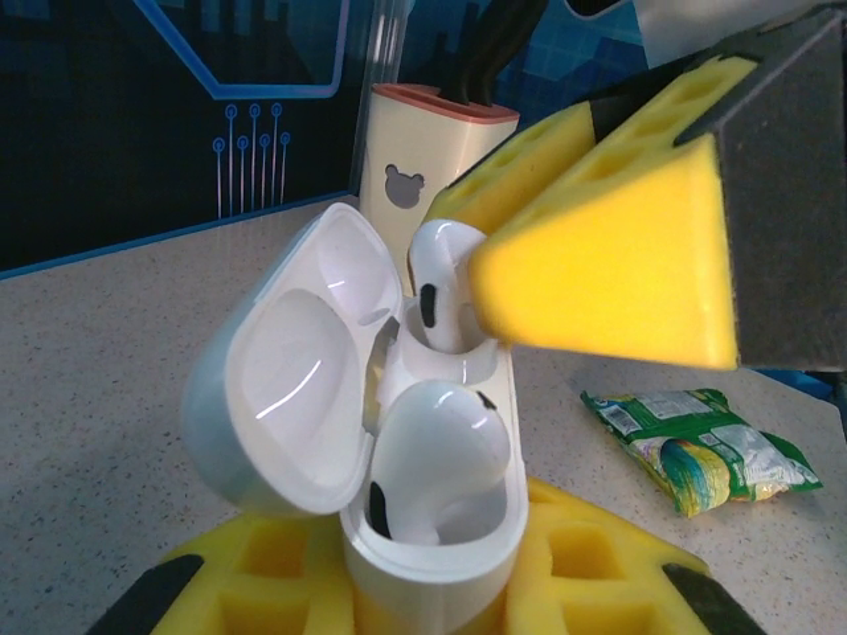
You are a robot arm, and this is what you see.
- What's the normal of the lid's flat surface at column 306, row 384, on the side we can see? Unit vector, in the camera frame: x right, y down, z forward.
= (0.76, -0.46, -0.46)
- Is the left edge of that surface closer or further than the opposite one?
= Closer
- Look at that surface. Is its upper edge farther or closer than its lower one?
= Farther
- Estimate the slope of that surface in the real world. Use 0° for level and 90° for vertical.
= 39 degrees
